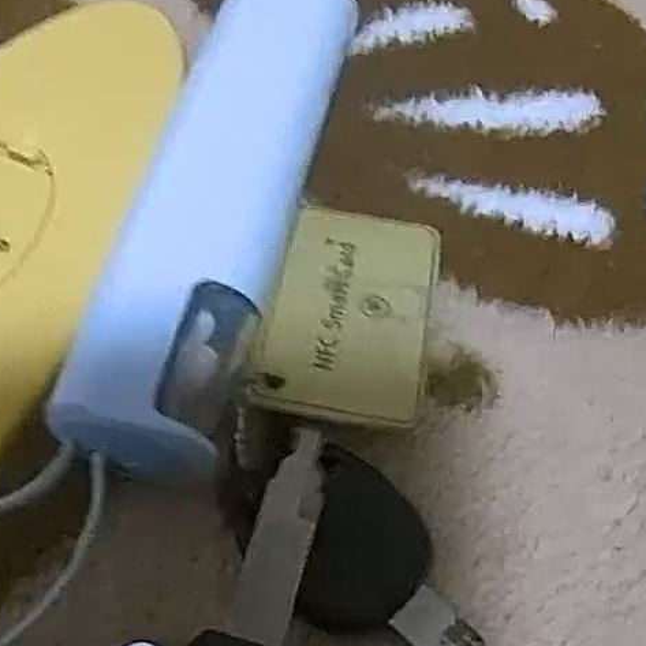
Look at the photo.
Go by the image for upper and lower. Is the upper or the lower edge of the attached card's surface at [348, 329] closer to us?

lower

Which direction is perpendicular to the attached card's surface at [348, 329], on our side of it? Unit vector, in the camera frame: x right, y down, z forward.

[0.11, -0.57, -0.81]

